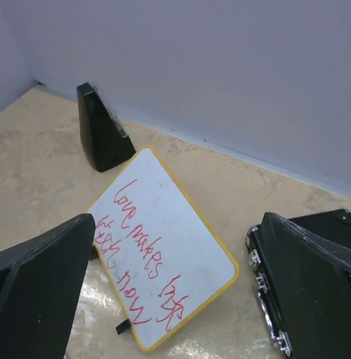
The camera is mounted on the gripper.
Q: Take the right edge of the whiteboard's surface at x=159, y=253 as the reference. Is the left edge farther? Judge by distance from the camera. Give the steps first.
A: Normal (right, down, forward): (-0.55, -0.25, -0.79)
Result: Yes.
